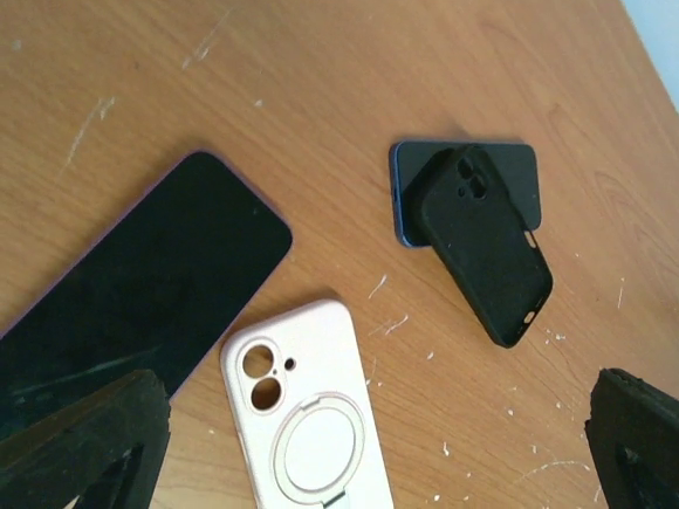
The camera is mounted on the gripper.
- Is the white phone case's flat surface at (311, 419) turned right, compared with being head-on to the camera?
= Yes.
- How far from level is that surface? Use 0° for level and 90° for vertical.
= 1°.
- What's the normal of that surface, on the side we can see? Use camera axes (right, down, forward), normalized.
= [0.54, 0.02, -0.84]
